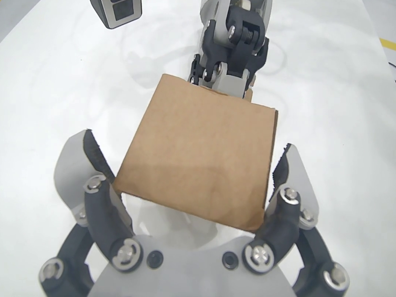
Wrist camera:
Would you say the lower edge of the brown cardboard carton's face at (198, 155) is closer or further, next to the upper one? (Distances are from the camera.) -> Closer.
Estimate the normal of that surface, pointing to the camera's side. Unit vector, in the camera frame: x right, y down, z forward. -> [0.11, -0.35, -0.93]
